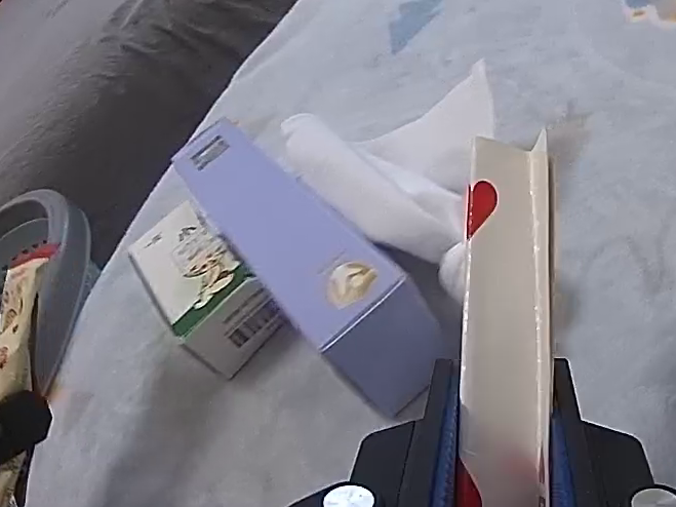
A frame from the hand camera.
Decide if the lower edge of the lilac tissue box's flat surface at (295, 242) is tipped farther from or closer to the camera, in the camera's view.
closer
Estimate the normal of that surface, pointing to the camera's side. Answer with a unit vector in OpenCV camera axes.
x=-0.46, y=-0.60, z=-0.65
